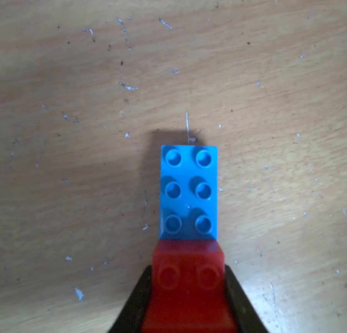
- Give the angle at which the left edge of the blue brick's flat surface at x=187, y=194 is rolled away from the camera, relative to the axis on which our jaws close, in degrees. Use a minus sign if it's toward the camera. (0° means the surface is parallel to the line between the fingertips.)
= -1
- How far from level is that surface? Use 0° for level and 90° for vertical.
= 1 degree
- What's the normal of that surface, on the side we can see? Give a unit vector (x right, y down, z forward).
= [-0.04, -0.07, -1.00]
